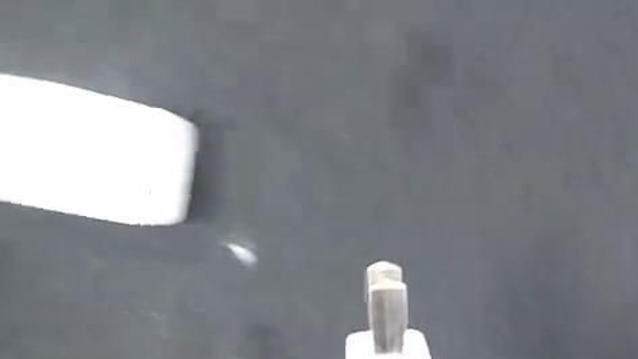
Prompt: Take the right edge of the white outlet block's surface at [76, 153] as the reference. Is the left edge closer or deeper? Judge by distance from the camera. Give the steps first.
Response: Normal (right, down, forward): x=-0.09, y=0.04, z=-1.00
Result: deeper

